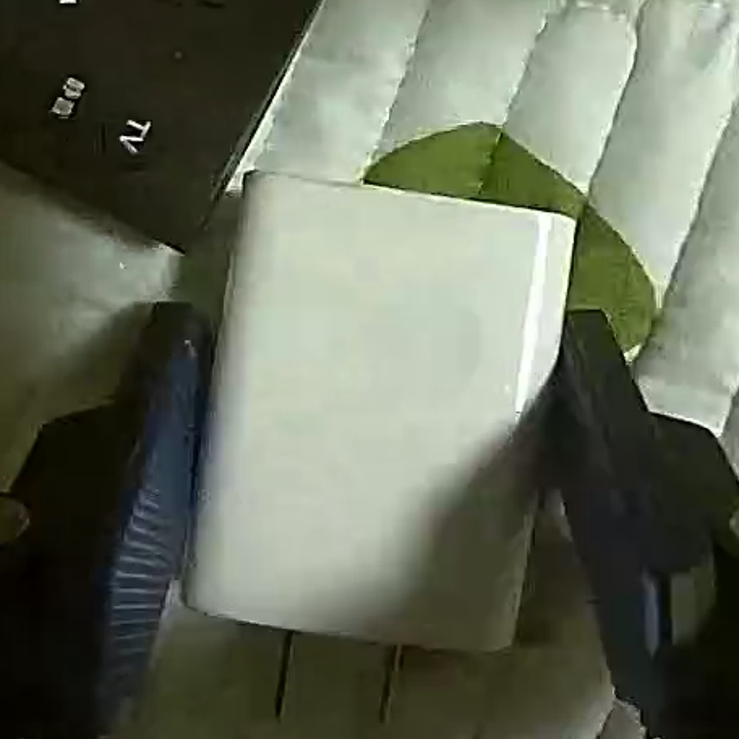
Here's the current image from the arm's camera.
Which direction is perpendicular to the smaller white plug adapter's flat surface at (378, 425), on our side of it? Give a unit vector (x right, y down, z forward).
(-0.01, 0.08, -1.00)
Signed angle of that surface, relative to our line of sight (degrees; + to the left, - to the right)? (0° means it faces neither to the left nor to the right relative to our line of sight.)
0
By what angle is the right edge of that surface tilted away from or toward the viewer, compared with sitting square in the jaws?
0 deg
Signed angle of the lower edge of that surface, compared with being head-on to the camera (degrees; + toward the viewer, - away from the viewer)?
-8
